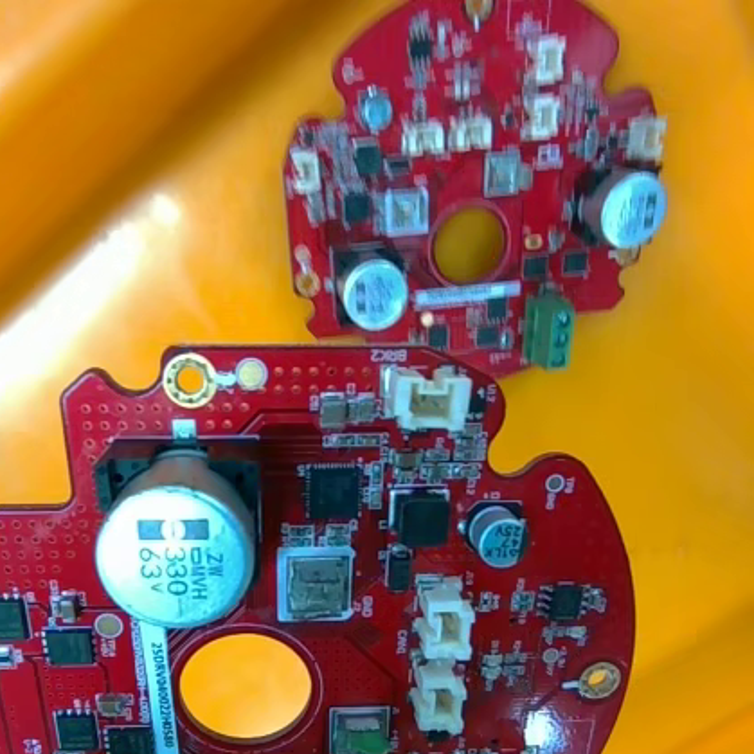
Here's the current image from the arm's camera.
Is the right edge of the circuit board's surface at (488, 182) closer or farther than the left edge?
Farther

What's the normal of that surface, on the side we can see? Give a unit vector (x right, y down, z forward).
x=0.16, y=0.34, z=-0.93

